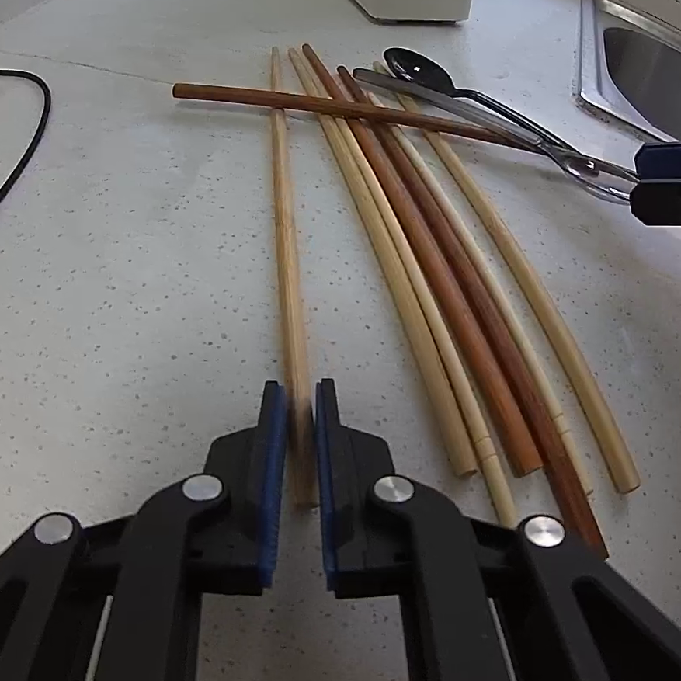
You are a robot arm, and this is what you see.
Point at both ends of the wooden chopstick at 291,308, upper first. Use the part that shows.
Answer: 278,108 and 307,507
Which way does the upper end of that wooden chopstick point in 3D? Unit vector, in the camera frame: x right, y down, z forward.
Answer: [-0.12, -0.85, 0.51]
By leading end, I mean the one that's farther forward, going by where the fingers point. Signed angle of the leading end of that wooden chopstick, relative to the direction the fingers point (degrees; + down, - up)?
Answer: -37
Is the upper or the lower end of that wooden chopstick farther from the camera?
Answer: upper
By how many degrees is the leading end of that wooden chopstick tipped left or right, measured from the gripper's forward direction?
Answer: left by 5 degrees
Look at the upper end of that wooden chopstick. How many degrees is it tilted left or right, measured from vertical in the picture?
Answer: left by 4 degrees
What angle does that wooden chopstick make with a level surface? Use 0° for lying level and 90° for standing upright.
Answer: 1 degree
